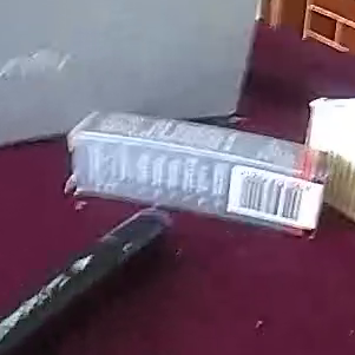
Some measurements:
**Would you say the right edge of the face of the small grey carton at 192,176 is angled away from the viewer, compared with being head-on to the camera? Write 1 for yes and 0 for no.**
0

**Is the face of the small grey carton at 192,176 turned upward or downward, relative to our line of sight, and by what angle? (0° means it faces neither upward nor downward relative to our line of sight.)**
Down by 24 deg

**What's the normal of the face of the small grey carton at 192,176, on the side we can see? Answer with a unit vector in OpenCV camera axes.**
(-0.24, 0.40, -0.88)

